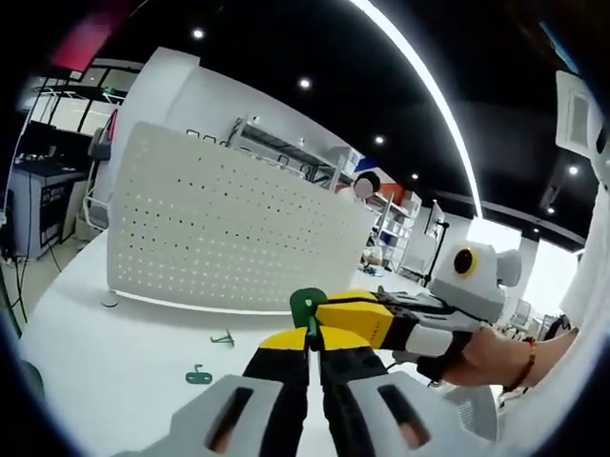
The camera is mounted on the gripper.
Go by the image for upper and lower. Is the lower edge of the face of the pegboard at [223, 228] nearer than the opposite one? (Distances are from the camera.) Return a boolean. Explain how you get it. Normal (right, down, forward): (0.52, 0.26, -0.82)
Result: false
